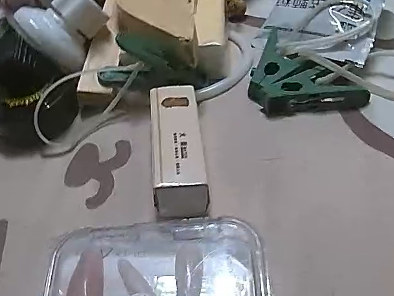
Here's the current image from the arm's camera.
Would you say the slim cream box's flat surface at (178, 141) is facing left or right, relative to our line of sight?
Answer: left
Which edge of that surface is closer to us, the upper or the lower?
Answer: lower
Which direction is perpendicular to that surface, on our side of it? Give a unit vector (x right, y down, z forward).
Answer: (-0.08, -0.67, -0.74)
